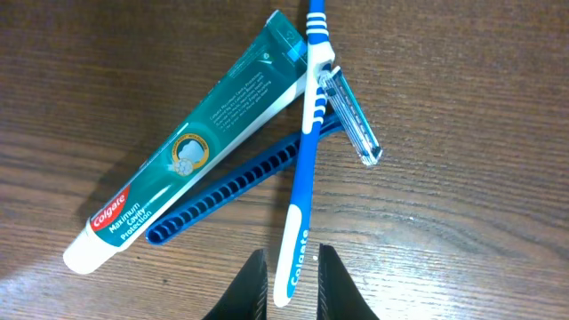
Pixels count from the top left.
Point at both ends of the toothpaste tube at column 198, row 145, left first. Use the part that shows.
column 70, row 269 and column 307, row 42
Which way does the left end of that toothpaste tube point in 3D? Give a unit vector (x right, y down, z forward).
(-0.72, 0.69, -0.02)
